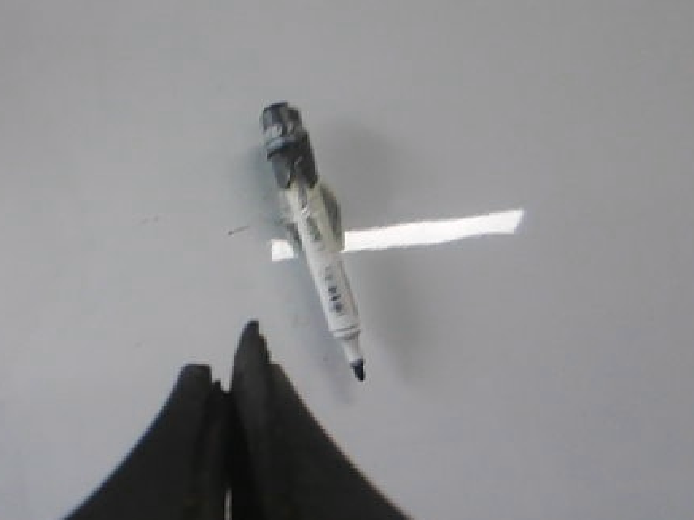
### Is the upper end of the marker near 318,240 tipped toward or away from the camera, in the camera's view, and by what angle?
toward by 5 degrees

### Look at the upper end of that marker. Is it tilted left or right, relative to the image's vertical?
left

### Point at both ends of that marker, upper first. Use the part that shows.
276,103 and 361,379

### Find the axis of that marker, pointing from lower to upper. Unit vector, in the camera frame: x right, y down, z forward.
[-0.29, -0.95, -0.11]

